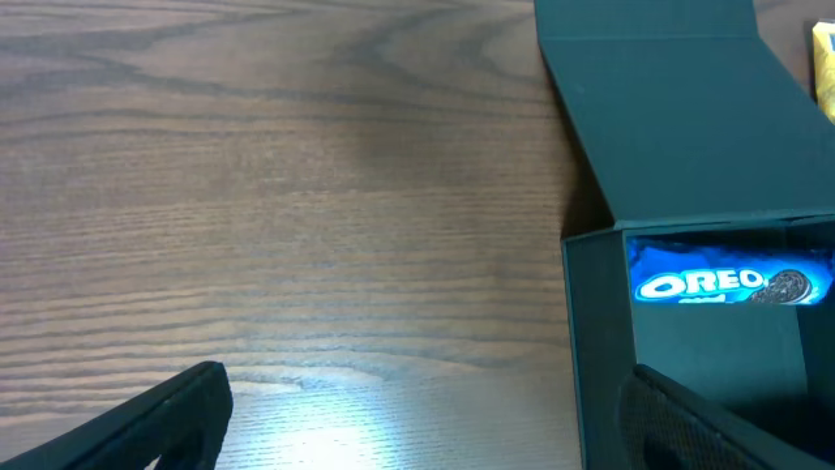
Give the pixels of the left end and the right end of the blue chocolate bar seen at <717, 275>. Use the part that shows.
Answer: <626, 268> and <833, 285>
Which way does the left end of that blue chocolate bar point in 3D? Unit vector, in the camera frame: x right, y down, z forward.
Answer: [-1.00, -0.09, -0.04]
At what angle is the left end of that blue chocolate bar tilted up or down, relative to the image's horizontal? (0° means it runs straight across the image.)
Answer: Up by 5 deg
